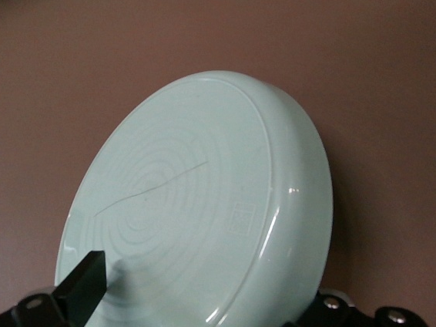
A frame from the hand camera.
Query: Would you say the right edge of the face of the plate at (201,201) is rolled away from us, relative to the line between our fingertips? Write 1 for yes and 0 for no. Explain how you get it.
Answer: Normal (right, down, forward): x=-0.58, y=-0.37, z=-0.73
Line between the fingertips: x=1.00, y=-0.02, z=0.01
Result: 0
